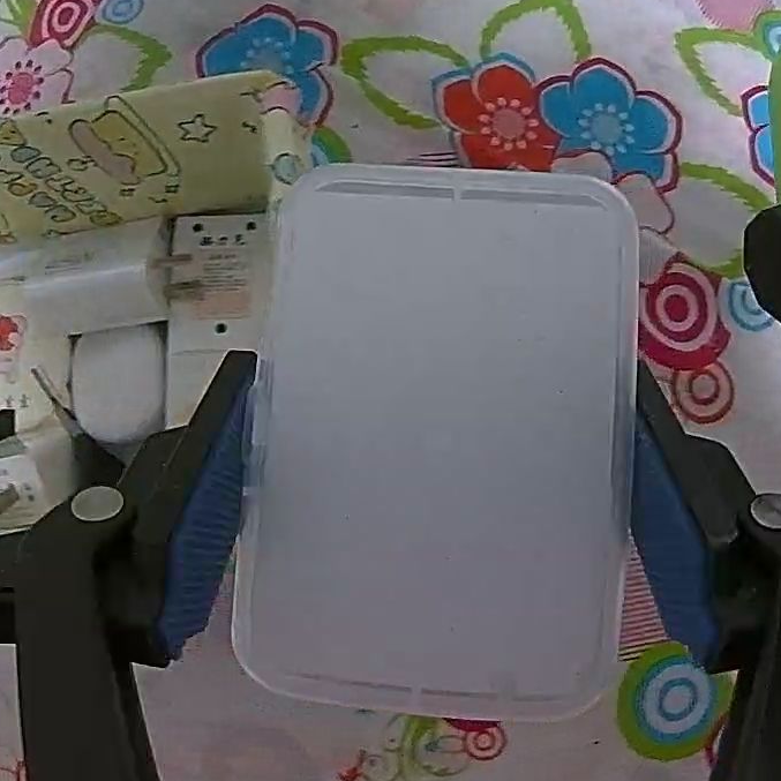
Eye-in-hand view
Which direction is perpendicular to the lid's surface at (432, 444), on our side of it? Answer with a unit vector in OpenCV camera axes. [-0.13, -0.07, -0.99]
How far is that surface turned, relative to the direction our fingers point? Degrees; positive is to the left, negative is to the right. 6
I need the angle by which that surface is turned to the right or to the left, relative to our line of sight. 4 degrees to the left
